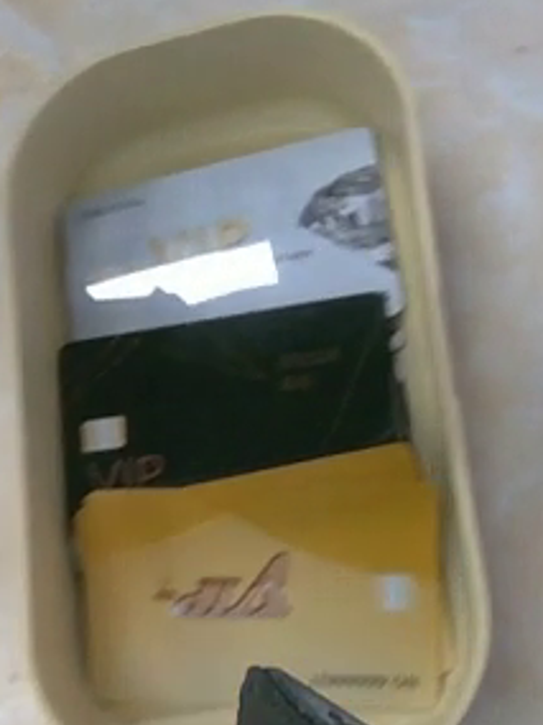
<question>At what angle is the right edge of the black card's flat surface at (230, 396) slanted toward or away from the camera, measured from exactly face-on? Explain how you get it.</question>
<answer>Normal (right, down, forward): x=-0.11, y=-0.37, z=-0.92
Result: 9° toward the camera</answer>
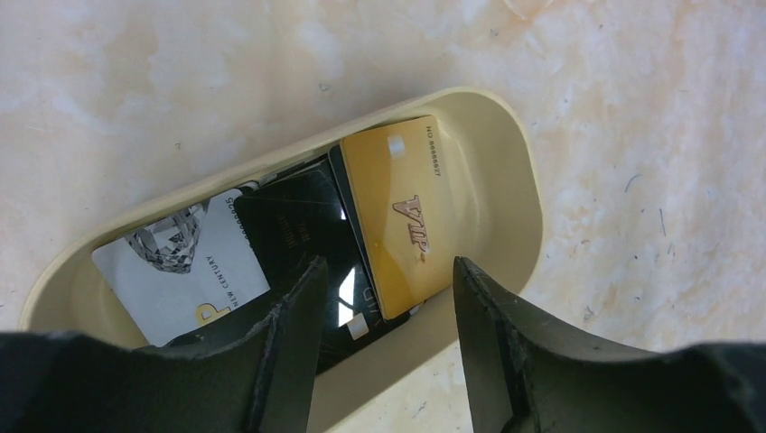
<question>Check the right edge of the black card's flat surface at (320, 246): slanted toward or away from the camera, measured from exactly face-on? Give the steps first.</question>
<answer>Normal (right, down, forward): x=0.40, y=0.12, z=-0.91
Result: Away from the camera</answer>
